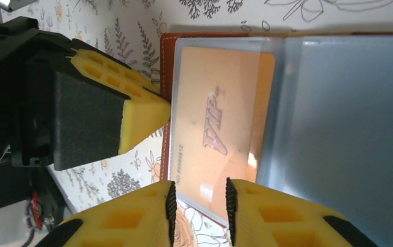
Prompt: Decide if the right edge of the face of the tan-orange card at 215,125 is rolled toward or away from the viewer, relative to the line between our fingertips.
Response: toward the viewer

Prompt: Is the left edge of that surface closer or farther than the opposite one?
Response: farther

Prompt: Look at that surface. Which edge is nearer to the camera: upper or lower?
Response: the upper edge

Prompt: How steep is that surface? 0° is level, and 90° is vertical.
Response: 2 deg

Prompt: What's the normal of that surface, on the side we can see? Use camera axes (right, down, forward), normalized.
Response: (-0.63, 0.16, -0.76)

